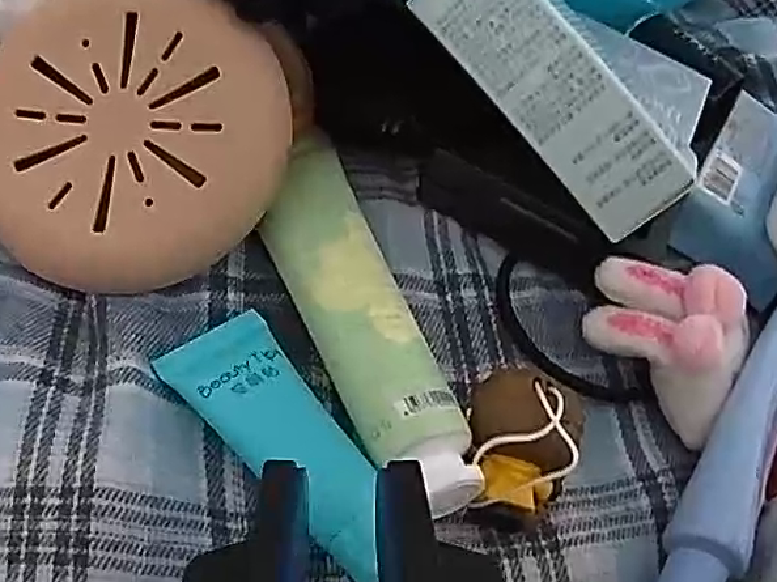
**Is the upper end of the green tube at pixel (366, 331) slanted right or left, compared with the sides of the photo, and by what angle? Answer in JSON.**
{"direction": "left", "degrees": 26}

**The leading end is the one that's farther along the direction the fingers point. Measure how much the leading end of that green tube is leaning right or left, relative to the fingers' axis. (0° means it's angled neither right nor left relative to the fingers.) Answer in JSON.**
{"direction": "left", "degrees": 24}

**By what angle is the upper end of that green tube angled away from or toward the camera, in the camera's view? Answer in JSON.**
{"direction": "away", "degrees": 35}

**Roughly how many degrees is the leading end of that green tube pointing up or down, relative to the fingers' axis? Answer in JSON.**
{"direction": "up", "degrees": 34}

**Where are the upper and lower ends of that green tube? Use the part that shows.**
(278, 151) and (454, 511)

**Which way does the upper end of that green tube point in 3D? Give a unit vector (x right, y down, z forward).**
(-0.39, -0.73, 0.56)

